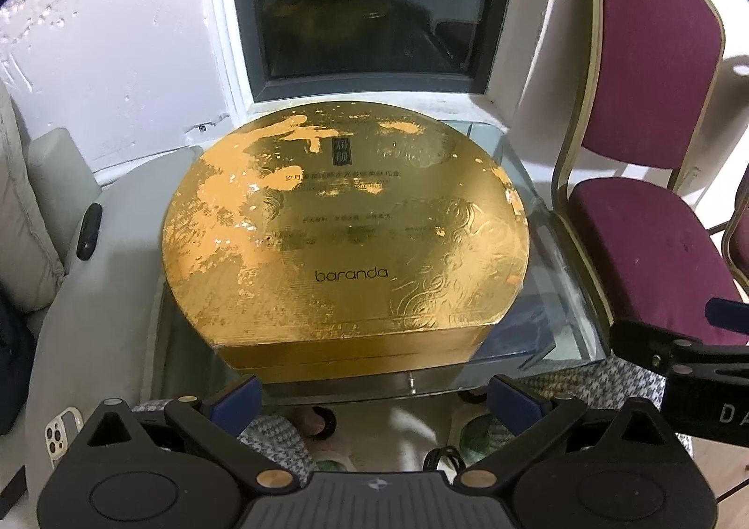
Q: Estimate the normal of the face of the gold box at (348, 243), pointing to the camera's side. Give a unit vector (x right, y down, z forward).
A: [0.06, -0.54, -0.84]
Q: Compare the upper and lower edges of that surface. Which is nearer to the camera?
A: The lower edge
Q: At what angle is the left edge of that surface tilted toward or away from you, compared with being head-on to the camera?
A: 0°
